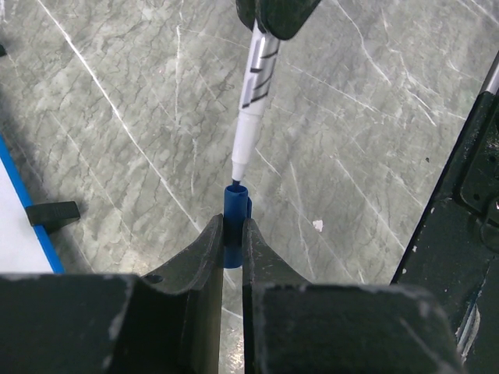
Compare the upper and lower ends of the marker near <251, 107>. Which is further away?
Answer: Lower.
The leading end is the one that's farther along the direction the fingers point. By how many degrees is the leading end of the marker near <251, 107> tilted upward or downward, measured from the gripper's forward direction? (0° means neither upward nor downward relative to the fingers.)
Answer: Up by 70 degrees.
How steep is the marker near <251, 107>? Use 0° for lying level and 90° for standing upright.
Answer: 43 degrees.
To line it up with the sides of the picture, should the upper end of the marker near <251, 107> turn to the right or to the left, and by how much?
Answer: Turn it left by 12 degrees.
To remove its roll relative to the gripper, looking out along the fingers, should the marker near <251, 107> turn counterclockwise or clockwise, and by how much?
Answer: Turn it CCW by 12 degrees.
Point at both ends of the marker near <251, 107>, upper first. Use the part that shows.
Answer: <270, 24> and <235, 182>
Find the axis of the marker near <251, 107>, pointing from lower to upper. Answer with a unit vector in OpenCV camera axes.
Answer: (0.21, -0.84, -0.49)
